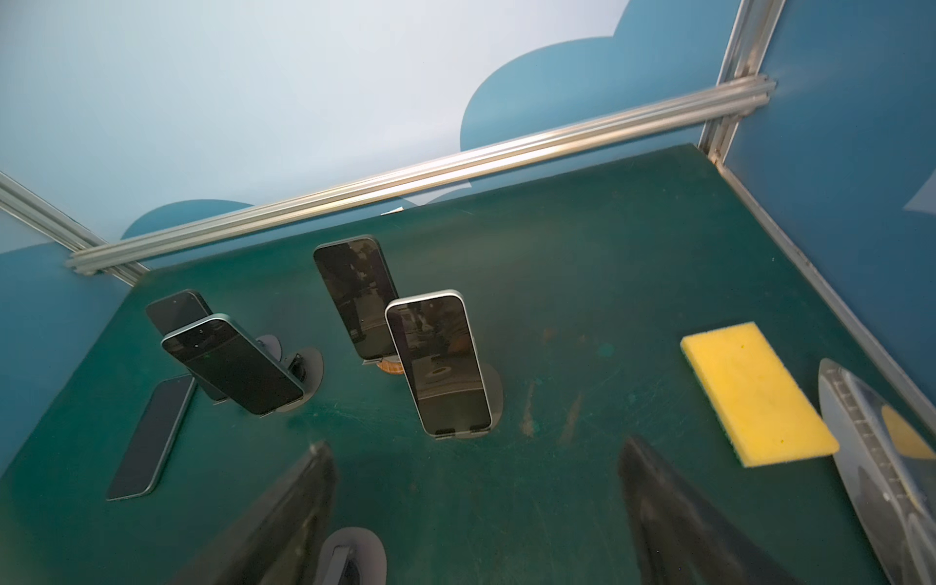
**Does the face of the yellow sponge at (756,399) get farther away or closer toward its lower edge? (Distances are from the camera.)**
Closer.

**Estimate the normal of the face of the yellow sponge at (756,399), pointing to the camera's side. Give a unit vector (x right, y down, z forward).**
x=-0.27, y=-0.55, z=-0.79

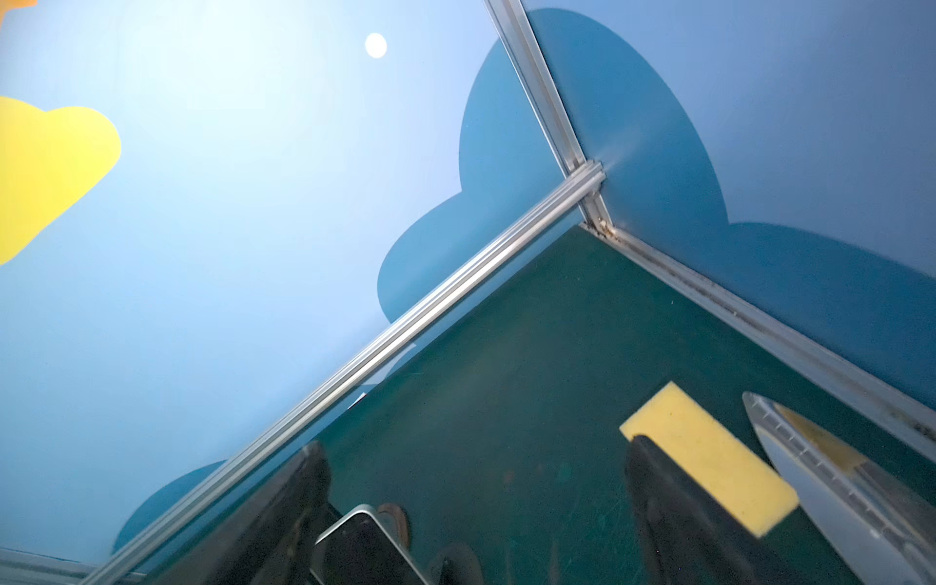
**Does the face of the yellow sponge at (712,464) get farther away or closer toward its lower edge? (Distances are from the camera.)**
Closer.

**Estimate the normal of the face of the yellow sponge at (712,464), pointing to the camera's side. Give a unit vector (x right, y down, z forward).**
x=-0.56, y=-0.59, z=-0.59

